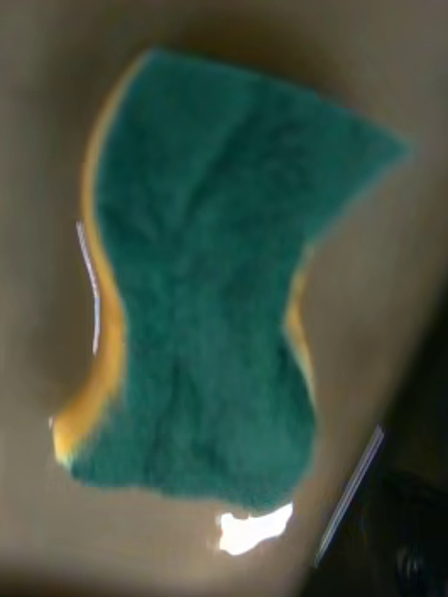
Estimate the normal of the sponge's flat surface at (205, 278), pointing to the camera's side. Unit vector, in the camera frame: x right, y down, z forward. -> x=0.23, y=0.34, z=-0.91
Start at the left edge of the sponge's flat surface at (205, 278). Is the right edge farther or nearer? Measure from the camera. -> farther
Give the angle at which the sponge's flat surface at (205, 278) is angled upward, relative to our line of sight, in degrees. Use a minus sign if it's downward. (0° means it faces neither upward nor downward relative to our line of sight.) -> -18
